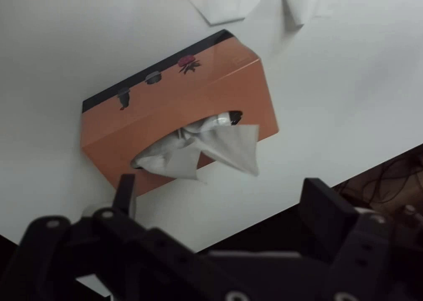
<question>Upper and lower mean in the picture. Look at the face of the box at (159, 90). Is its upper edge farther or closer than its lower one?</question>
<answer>farther</answer>
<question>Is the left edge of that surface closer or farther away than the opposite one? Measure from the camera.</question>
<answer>farther away</answer>
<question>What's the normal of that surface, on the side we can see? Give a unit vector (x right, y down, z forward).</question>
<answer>(-0.31, -0.68, -0.66)</answer>
